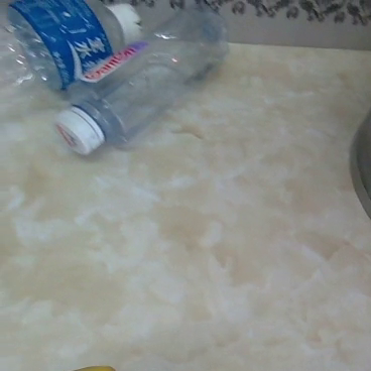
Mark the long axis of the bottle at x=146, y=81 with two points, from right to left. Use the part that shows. x=222, y=19 and x=68, y=145
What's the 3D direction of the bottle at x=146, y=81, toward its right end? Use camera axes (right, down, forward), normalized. [0.59, -0.67, 0.45]
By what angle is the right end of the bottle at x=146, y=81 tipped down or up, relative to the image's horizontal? 39 deg up.
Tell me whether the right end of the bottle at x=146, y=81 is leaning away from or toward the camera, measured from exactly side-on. Away from the camera.
